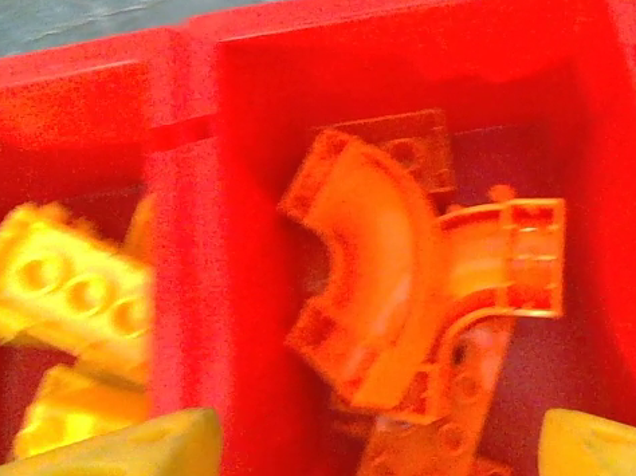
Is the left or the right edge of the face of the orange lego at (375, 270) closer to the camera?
The right edge.
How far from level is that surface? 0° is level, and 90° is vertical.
10°.
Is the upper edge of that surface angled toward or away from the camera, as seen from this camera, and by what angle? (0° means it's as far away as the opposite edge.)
15° away from the camera.
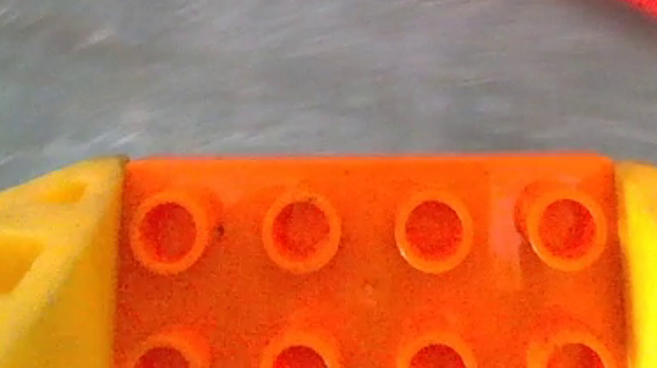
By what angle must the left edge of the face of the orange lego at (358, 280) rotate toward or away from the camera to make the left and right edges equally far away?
Turn it 2° toward the camera.
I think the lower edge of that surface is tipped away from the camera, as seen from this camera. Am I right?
Yes.
